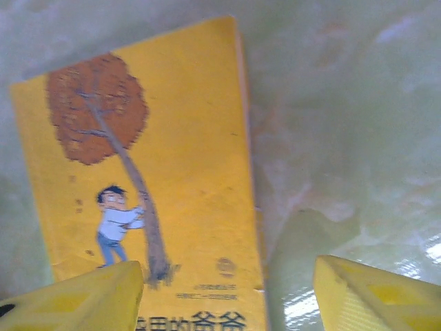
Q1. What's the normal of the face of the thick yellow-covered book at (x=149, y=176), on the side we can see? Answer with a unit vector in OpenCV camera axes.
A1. [-0.33, 0.16, -0.93]

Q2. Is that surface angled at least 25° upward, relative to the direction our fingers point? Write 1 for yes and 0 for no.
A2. 0

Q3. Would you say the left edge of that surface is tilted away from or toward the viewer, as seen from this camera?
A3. away

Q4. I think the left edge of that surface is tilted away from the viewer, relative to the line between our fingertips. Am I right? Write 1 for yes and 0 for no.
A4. 1

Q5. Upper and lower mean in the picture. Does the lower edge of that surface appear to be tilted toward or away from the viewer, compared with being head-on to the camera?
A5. away

